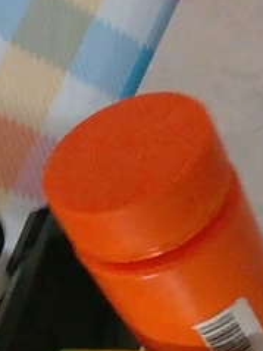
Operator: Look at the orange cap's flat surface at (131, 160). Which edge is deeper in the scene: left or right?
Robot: The left edge.
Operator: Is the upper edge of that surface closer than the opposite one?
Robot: No.
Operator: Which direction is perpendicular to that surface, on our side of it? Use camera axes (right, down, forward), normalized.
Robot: x=-0.35, y=-0.70, z=-0.62
